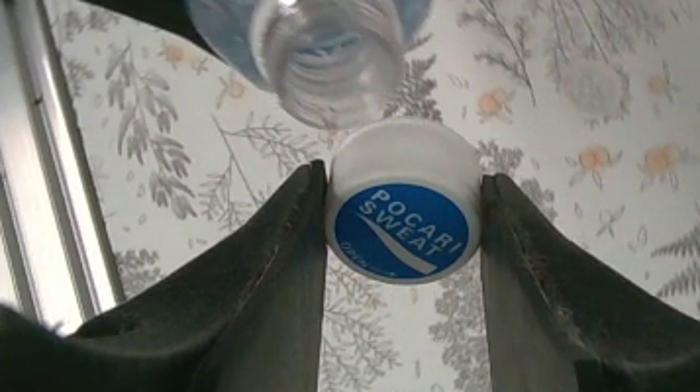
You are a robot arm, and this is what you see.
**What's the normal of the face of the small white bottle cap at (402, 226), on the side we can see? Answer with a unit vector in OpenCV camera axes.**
x=-0.11, y=0.62, z=-0.78

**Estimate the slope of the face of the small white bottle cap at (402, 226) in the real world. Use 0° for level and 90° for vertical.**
46 degrees.

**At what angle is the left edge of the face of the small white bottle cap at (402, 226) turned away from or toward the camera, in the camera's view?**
Away from the camera by 4 degrees.

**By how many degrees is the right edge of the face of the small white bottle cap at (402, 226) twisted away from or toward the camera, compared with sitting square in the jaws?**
Toward the camera by 2 degrees.

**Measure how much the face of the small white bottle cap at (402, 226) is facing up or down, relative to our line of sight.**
Down by 41 degrees.

